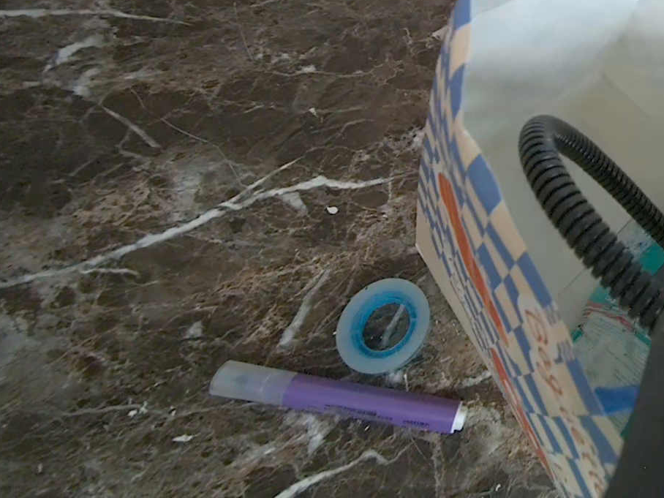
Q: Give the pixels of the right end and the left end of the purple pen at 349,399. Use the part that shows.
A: 464,419 and 214,376
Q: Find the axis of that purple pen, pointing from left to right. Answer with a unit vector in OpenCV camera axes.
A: x=0.90, y=0.31, z=-0.30
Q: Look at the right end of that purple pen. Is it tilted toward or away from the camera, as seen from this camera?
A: Toward
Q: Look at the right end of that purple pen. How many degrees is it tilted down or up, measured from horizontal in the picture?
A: Down by 10°
